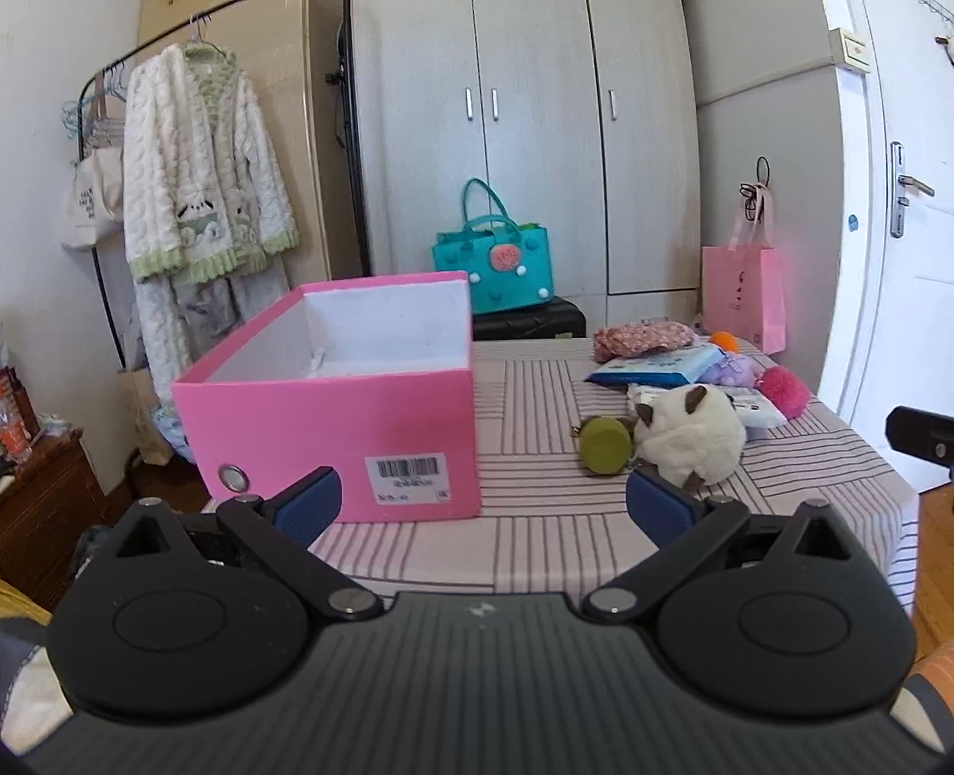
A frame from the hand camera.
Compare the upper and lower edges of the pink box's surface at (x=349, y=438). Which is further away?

The lower edge

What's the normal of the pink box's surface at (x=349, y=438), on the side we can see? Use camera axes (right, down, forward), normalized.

[0.03, 0.44, -0.90]

